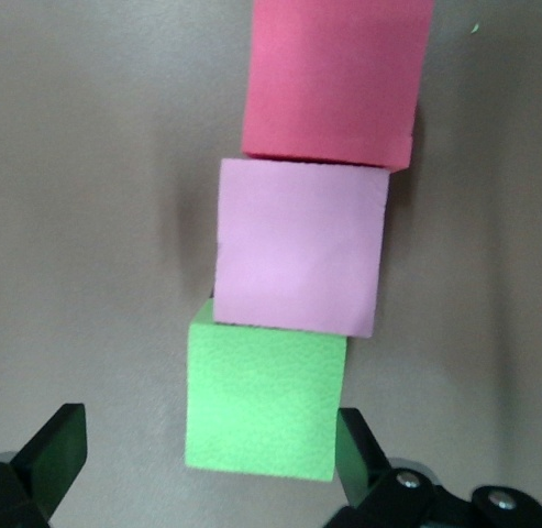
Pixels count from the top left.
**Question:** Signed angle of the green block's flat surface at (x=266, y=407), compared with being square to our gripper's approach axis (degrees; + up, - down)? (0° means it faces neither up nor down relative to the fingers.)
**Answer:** 0

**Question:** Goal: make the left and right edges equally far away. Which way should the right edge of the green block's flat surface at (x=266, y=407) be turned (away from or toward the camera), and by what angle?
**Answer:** turn it 1° toward the camera

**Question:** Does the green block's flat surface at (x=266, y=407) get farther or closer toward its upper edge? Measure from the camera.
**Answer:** closer

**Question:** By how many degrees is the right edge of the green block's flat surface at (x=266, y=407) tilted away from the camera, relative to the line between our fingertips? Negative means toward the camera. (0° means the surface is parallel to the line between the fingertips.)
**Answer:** -3

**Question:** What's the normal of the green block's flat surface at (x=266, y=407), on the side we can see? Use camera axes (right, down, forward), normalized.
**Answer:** x=0.03, y=0.09, z=-1.00

